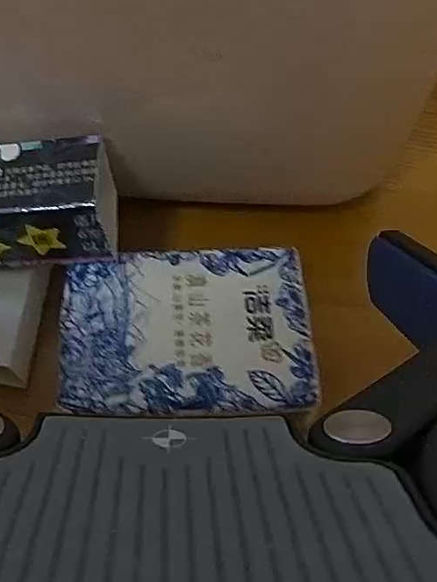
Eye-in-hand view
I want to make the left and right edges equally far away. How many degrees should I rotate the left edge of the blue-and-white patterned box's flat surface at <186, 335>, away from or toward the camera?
Turn it away from the camera by 2 degrees.

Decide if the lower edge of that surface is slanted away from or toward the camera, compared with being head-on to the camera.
Toward.

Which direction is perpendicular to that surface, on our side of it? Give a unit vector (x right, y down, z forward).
x=0.07, y=-0.45, z=-0.89

